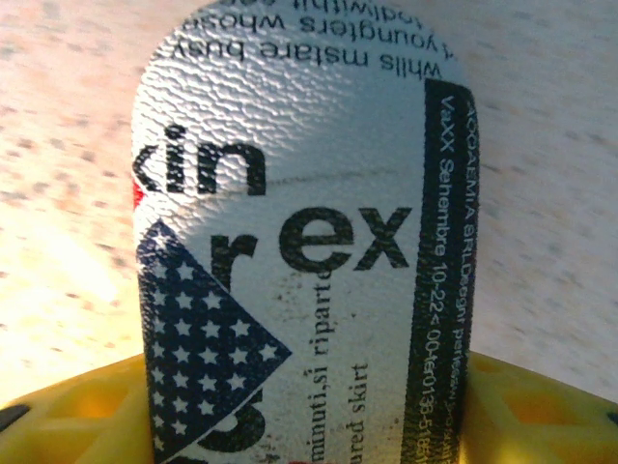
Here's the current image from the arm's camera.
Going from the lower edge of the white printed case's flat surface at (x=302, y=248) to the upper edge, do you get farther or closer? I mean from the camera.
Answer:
closer
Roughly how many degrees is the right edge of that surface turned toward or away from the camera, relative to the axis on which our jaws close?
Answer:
9 degrees away from the camera
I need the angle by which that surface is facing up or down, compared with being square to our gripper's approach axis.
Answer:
20 degrees up
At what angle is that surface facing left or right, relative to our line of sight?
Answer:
7 degrees right
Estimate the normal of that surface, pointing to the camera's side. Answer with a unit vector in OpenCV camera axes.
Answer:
x=0.14, y=0.12, z=-0.98
